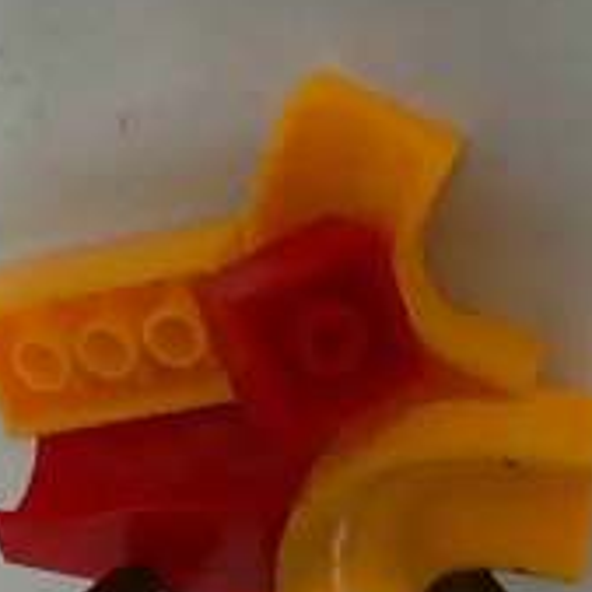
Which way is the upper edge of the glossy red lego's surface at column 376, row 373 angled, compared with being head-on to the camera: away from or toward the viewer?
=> Toward the viewer
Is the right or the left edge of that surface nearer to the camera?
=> The left edge
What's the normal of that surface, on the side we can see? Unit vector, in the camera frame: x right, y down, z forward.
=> [0.15, 0.22, -0.96]
